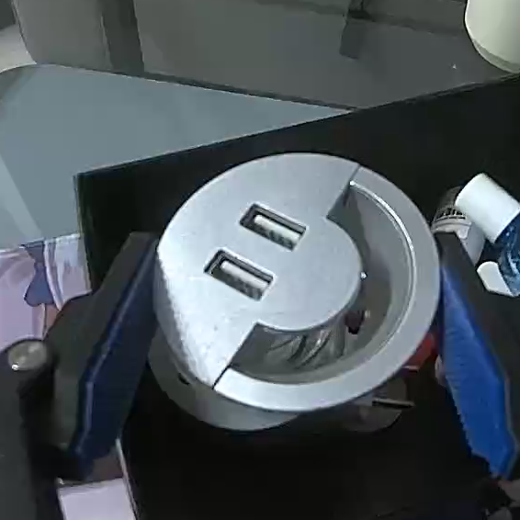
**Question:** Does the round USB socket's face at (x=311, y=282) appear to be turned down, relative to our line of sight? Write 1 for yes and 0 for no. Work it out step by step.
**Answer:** Normal (right, down, forward): x=-0.10, y=-0.40, z=-0.91
Result: 0

